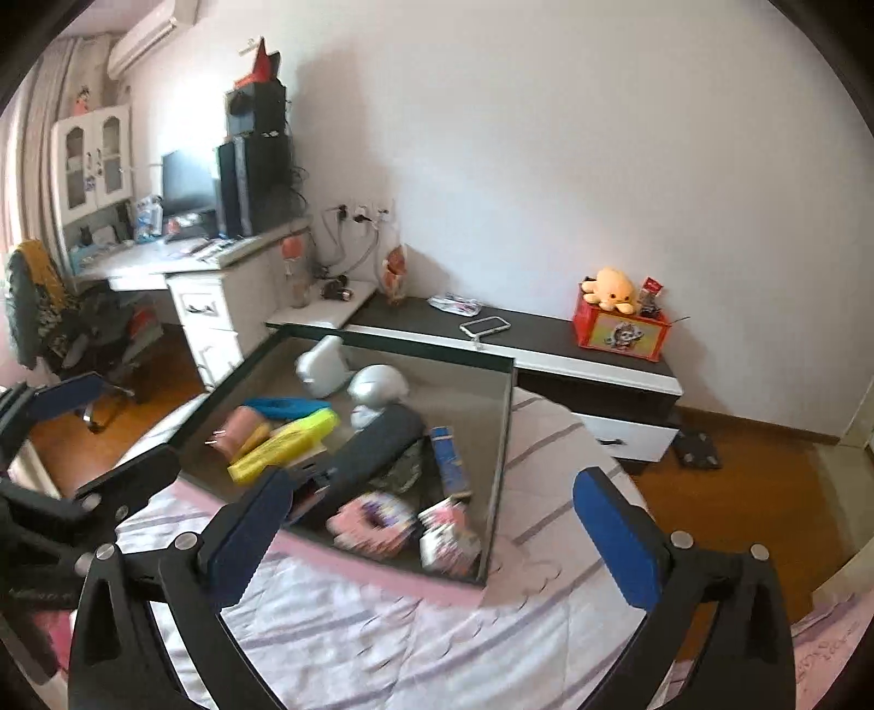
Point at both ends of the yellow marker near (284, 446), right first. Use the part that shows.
(336, 414) and (231, 478)
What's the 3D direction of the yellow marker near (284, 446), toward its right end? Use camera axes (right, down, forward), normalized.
(0.70, -0.41, 0.58)
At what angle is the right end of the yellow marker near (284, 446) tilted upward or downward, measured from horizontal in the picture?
Up by 31°.
